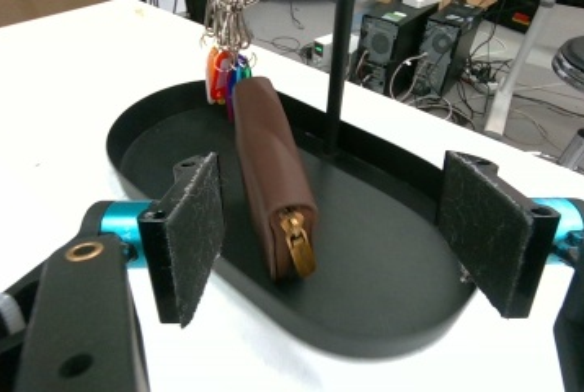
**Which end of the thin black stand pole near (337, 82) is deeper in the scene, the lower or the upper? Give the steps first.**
Ends: lower (329, 154); upper (345, 0)
Axis, upper to lower (right, down, forward): [0.00, 0.70, 0.72]
Result: Lower

